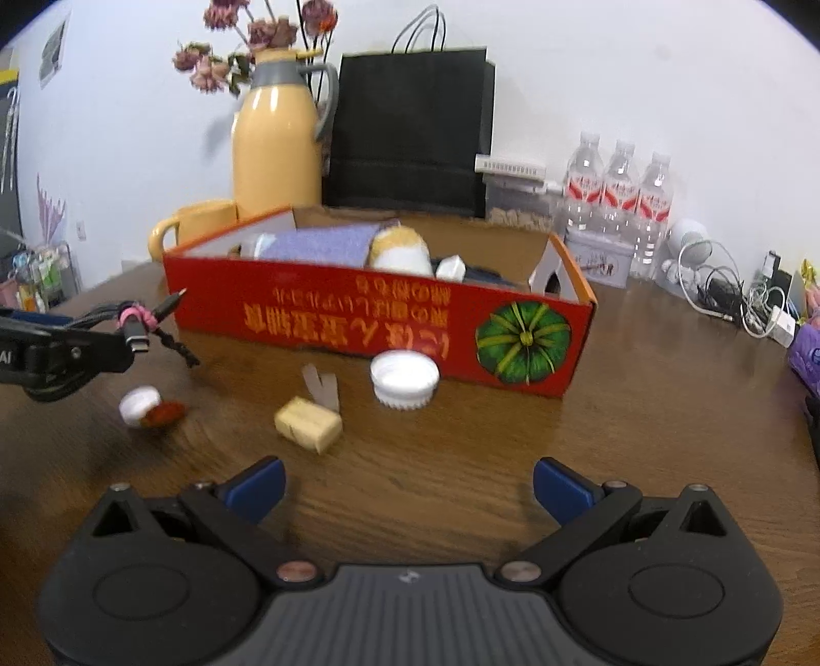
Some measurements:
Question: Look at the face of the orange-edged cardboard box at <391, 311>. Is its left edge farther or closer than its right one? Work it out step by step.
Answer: Normal (right, down, forward): x=-0.23, y=0.47, z=-0.85
Result: Farther.

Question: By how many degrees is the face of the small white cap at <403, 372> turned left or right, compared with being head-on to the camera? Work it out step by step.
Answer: Normal (right, down, forward): x=0.06, y=-0.85, z=-0.53
Result: 4 degrees right.

